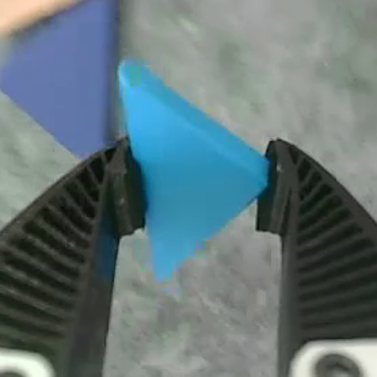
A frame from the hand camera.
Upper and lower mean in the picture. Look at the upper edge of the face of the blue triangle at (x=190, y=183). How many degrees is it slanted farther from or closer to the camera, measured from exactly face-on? 37° closer
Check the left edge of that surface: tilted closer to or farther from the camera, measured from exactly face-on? farther
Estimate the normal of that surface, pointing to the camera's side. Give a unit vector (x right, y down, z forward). x=-0.21, y=0.59, z=-0.78
